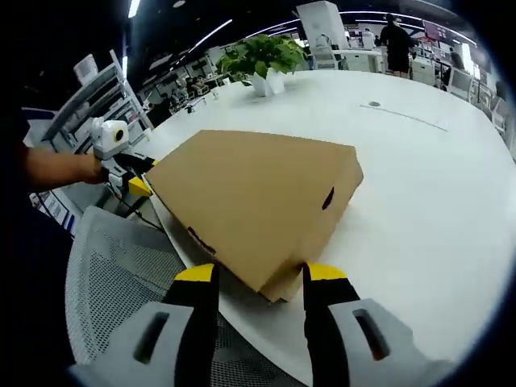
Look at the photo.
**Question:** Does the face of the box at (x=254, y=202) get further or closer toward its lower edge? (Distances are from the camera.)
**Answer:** closer

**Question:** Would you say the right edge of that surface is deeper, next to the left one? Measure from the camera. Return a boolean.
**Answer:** false

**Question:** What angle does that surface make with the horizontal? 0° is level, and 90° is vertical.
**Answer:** 1°

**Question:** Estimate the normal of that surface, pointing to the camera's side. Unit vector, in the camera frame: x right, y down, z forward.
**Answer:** [-0.32, -0.64, -0.70]

